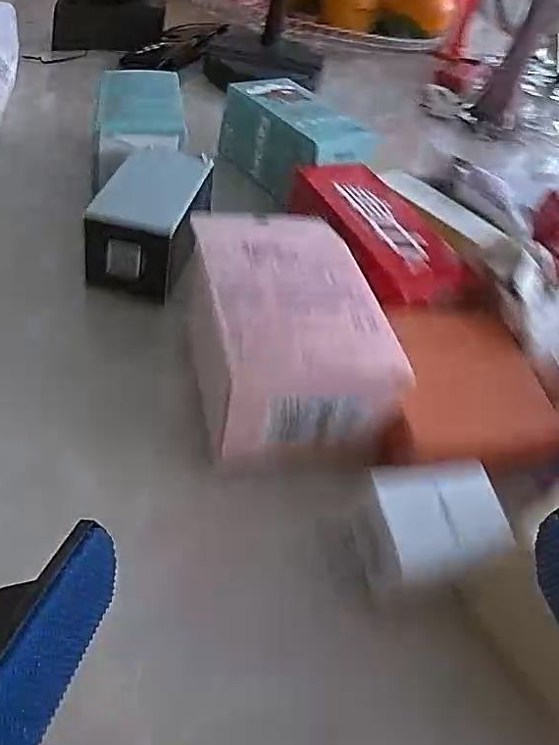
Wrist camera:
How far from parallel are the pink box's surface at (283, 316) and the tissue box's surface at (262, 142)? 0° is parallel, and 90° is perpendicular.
89°
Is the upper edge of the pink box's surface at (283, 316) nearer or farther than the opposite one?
farther
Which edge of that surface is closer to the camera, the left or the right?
left
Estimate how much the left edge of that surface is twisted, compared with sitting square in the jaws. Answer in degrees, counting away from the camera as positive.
-13
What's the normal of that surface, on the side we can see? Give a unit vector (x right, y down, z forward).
x=0.18, y=-0.68, z=-0.71
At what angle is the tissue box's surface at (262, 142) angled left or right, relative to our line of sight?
left by 52°
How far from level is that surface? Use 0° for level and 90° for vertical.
88°
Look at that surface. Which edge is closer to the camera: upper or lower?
upper
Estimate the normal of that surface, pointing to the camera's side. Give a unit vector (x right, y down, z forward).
x=-0.77, y=0.33, z=-0.55
